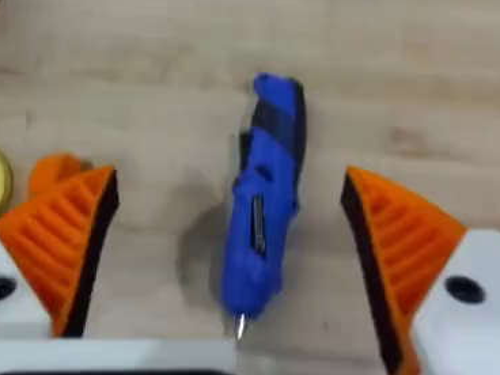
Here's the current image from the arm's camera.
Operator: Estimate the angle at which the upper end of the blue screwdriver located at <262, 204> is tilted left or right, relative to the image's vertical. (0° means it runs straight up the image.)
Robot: Right by 11°
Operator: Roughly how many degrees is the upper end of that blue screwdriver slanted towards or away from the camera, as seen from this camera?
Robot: Away by 10°
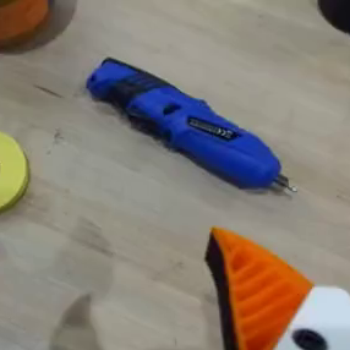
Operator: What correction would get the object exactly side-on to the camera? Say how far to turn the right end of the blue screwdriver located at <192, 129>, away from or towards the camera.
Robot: Turn it away from the camera by 6°
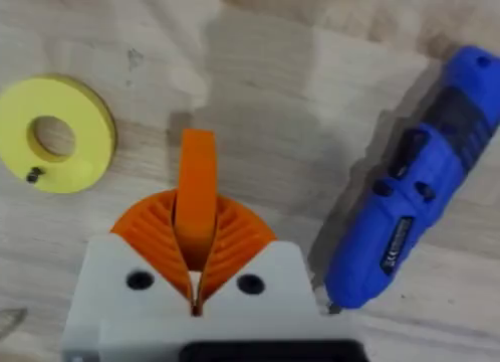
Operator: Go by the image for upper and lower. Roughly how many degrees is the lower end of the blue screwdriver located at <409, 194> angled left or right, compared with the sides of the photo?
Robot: Left by 32°
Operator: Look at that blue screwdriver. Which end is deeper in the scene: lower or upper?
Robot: Lower
